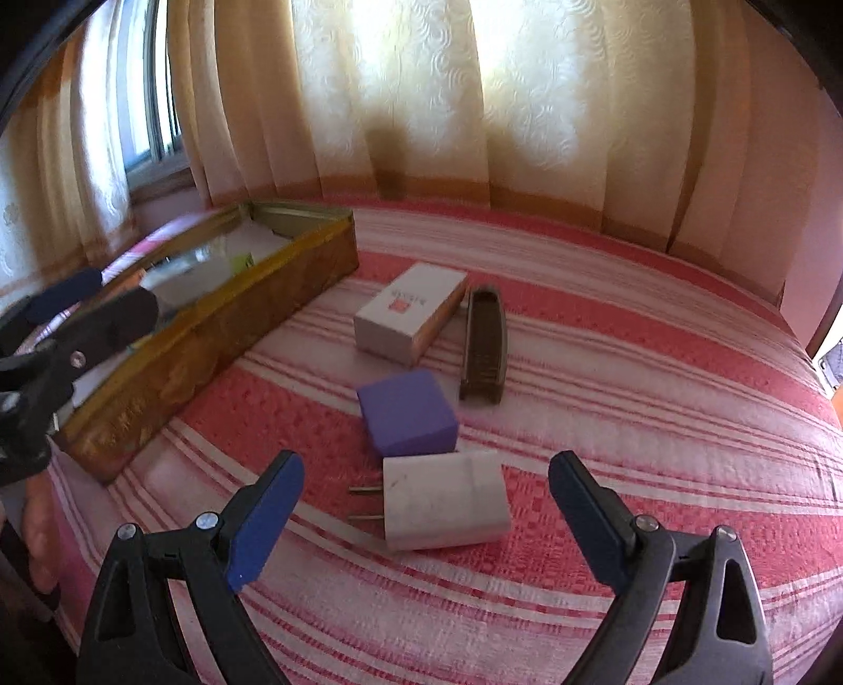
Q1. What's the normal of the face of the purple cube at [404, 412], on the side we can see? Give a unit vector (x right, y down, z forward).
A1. (0.00, -0.75, -0.66)

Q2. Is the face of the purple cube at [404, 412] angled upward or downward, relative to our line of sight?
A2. up

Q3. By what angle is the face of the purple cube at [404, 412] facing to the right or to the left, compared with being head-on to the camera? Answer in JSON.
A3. {"direction": "left", "degrees": 3}

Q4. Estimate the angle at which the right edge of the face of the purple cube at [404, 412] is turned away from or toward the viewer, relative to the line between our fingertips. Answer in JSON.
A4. {"direction": "none", "degrees": 0}

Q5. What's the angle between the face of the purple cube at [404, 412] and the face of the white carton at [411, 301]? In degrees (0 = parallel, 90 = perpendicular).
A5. 1°

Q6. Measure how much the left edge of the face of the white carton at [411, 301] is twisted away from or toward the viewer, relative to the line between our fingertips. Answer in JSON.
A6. {"direction": "none", "degrees": 0}

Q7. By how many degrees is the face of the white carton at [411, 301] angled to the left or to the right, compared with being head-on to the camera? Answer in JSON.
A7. {"direction": "left", "degrees": 3}

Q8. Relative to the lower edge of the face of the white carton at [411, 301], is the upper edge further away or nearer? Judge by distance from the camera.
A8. further away

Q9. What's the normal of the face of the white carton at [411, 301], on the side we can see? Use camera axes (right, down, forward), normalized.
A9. (-0.01, -0.74, -0.67)

